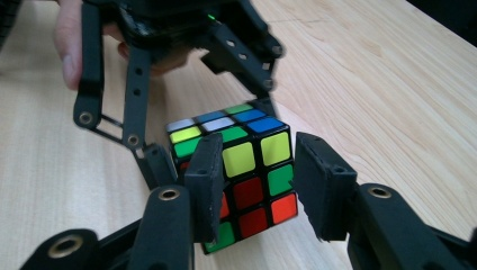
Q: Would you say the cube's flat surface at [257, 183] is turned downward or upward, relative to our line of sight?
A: Downward.
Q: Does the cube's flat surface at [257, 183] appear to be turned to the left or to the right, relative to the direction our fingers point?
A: To the right.
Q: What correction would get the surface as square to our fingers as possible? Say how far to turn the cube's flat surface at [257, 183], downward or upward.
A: Turn it downward by 3°.
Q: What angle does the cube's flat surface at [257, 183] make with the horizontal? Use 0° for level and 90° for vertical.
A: 51°.
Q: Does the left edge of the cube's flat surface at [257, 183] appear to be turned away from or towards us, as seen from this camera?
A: Towards us.
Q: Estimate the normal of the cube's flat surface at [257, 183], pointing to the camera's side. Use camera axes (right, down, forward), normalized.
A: [0.35, 0.24, -0.91]
